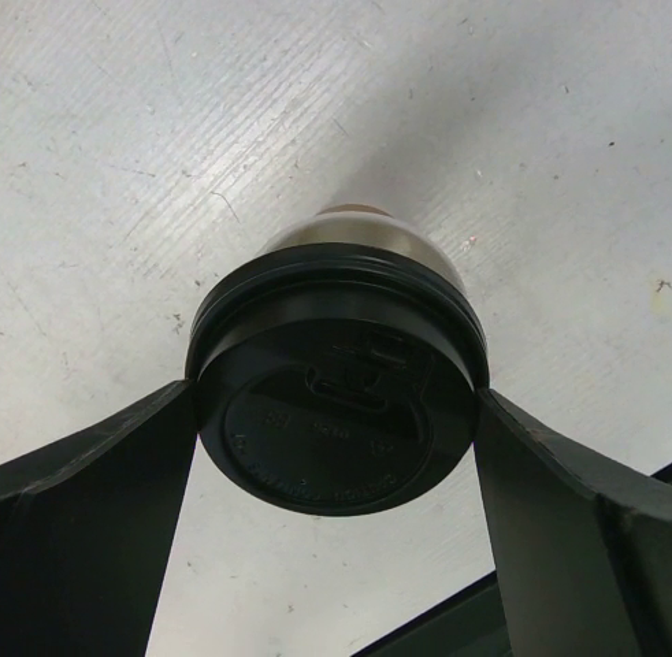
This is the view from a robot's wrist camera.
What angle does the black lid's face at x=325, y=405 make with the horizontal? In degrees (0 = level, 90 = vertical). 10 degrees
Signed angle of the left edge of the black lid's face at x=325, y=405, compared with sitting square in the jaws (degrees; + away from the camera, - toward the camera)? 1
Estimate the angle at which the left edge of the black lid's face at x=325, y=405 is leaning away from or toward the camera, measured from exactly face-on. 5 degrees away
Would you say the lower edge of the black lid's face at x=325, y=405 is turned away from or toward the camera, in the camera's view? Away
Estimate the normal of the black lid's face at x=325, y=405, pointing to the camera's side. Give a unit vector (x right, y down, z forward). (-0.06, 0.54, -0.84)
